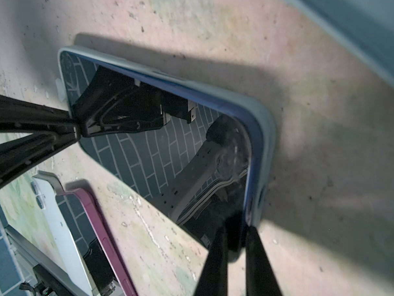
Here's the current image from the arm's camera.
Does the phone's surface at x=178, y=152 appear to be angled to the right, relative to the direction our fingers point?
No
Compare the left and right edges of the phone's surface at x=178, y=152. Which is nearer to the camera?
Right
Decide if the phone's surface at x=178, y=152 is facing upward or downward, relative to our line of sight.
Down
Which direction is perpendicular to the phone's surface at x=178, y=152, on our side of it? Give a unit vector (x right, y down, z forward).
[-0.63, 0.35, -0.69]
